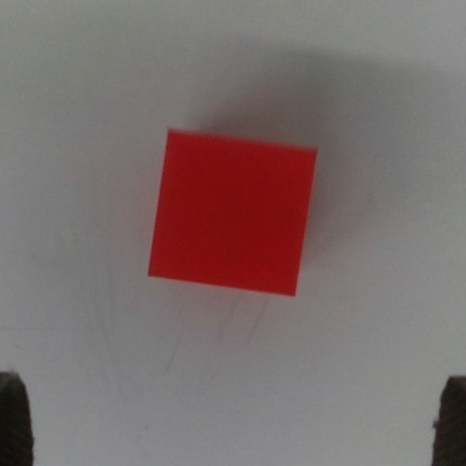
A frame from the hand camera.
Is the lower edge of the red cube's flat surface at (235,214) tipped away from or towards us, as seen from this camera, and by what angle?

away by 1°

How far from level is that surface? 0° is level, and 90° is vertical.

3°

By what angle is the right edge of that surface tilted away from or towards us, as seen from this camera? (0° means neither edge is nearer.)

away by 2°

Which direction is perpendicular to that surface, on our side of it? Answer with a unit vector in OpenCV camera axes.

[0.04, 0.04, -1.00]

